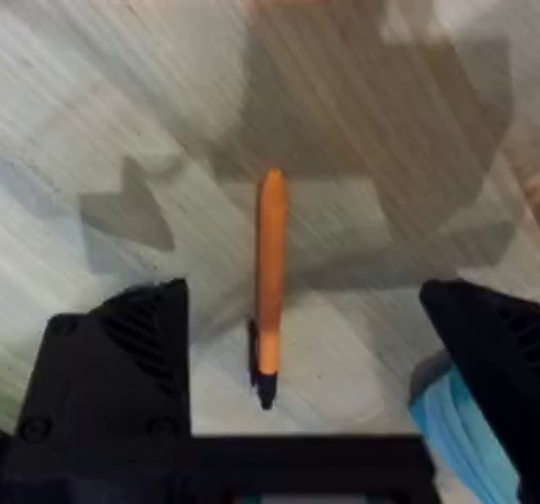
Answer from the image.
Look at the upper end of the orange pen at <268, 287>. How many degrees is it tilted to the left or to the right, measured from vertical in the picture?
To the right by 3 degrees.

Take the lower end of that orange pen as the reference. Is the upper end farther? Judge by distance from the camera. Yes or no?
No.

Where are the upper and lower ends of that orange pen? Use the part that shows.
<274, 168> and <262, 409>

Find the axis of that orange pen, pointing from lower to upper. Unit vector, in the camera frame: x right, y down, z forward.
(0.04, -0.80, -0.60)

